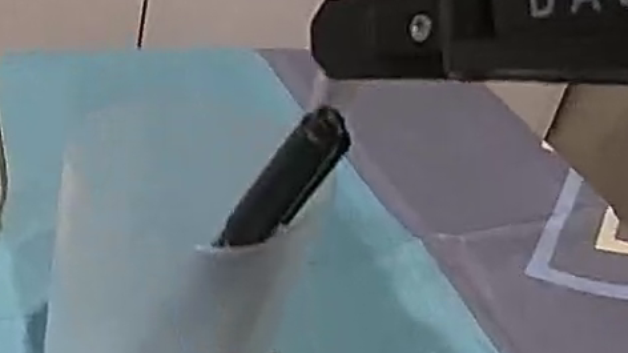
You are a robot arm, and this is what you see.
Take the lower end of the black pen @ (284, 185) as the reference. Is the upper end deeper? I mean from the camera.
no
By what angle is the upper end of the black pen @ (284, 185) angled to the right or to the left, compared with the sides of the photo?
40° right
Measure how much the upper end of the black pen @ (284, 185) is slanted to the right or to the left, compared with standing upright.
19° right
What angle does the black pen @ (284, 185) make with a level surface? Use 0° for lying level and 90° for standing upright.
71°
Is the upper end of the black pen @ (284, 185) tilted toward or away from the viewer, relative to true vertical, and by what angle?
2° away
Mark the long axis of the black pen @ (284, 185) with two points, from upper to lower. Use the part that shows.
(342, 114) and (224, 256)
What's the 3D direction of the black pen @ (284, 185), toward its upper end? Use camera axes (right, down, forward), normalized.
[0.58, -0.67, -0.47]
